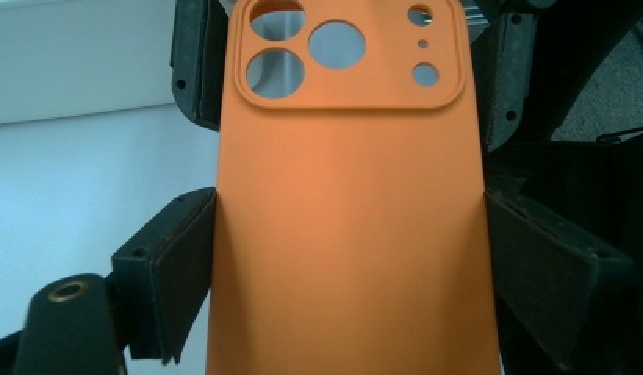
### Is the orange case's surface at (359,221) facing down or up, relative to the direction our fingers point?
up

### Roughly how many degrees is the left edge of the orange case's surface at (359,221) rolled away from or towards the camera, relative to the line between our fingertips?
0 degrees

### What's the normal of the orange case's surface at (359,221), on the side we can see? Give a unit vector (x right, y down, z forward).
x=0.03, y=-0.20, z=-0.98

